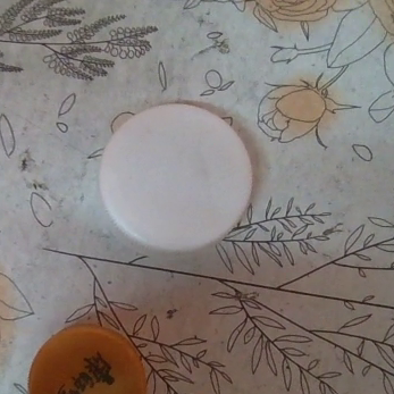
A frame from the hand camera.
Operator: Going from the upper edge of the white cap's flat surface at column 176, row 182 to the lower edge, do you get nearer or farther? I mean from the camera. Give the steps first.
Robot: Normal (right, down, forward): [0.20, -0.27, -0.94]
Result: Nearer
